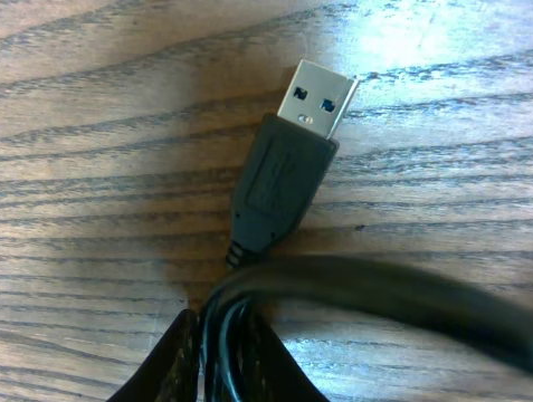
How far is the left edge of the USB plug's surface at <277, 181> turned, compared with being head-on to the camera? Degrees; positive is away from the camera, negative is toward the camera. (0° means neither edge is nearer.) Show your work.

Normal (right, down, forward): (-0.13, 0.24, -0.96)
Result: 6

